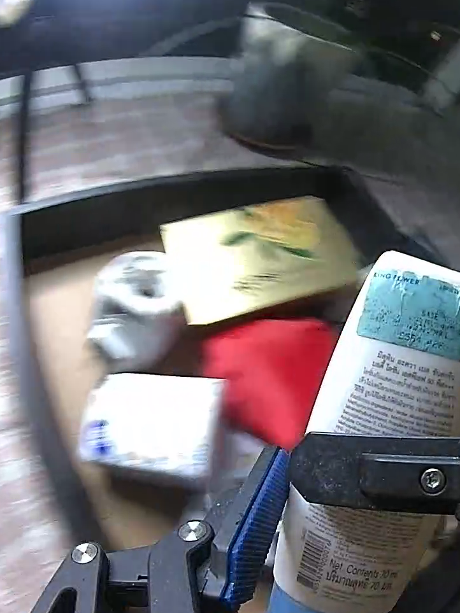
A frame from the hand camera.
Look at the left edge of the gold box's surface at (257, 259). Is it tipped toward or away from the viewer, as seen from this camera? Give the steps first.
Normal (right, down, forward): x=0.10, y=-0.52, z=-0.85
Result: Toward

